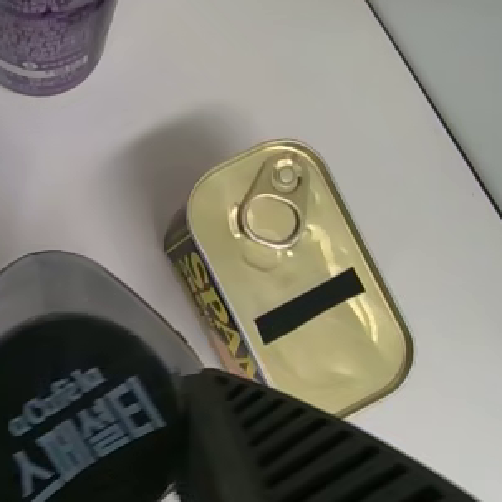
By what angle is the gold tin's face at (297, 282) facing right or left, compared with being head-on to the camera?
22 degrees right
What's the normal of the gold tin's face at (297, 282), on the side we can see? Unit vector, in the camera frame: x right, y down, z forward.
[0.32, -0.15, -0.94]
